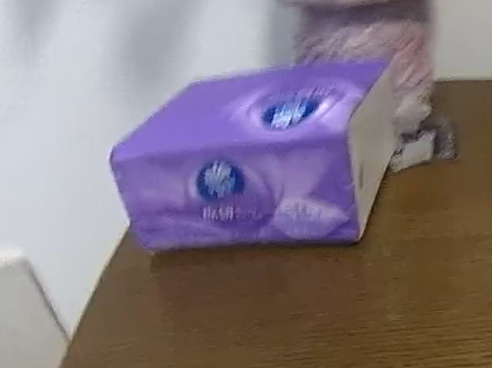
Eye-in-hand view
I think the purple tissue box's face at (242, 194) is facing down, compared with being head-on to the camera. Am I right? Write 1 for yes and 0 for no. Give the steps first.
Normal (right, down, forward): x=-0.33, y=0.54, z=-0.78
Result: 1
